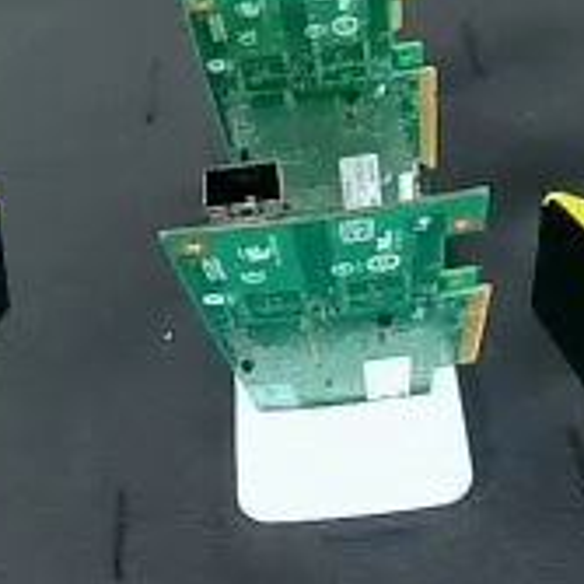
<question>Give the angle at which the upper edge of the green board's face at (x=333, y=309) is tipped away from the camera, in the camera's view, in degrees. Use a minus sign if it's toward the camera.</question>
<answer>-64</answer>
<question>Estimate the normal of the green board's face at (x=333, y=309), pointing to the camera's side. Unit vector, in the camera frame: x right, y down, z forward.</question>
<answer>x=0.06, y=0.88, z=-0.46</answer>
